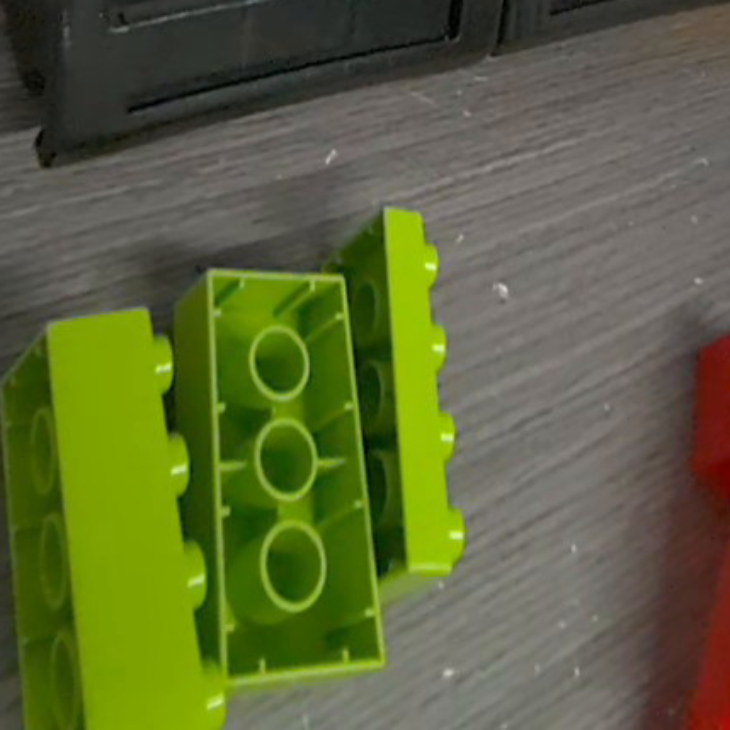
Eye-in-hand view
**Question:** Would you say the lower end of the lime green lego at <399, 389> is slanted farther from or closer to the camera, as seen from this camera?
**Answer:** closer

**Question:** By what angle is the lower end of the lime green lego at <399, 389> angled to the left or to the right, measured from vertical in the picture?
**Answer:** right by 6 deg

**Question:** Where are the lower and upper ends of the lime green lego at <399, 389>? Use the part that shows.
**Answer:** <422, 591> and <379, 210>

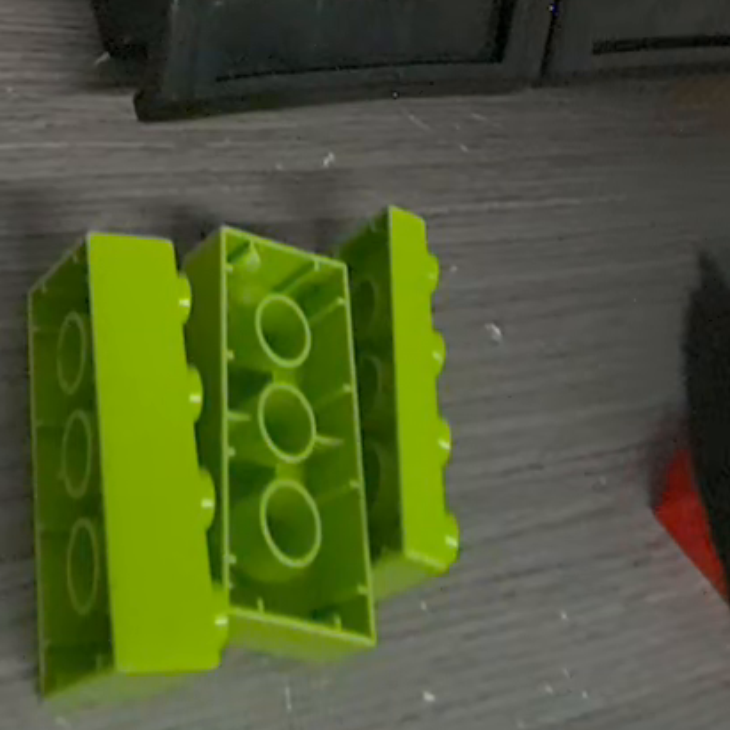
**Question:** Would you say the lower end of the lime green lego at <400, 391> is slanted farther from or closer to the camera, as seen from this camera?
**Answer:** closer

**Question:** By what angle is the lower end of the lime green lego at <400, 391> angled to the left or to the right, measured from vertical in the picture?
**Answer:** right by 4 deg

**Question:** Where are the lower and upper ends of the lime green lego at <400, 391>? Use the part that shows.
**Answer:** <416, 599> and <386, 208>

